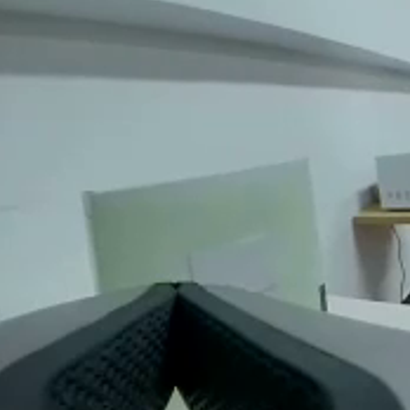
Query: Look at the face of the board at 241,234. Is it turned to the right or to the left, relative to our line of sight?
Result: Right.
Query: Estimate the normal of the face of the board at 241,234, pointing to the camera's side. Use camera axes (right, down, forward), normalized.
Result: x=0.53, y=0.02, z=-0.85
